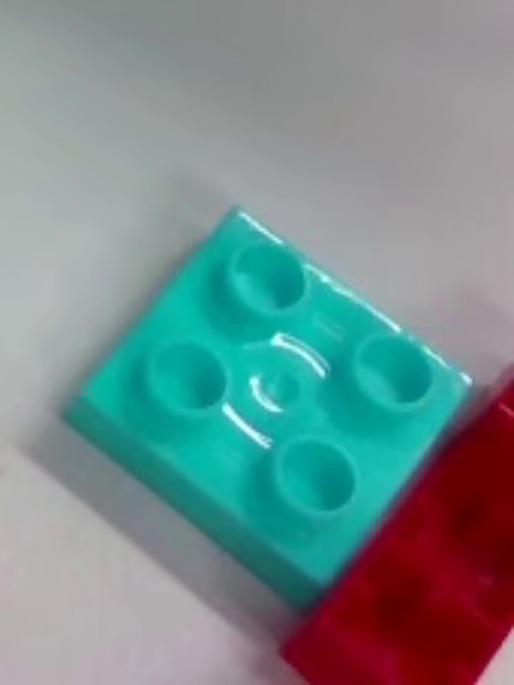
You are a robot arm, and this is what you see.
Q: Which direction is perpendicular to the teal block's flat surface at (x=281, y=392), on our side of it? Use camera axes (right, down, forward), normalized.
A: (0.28, -0.33, -0.90)
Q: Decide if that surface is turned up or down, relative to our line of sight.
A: Up.
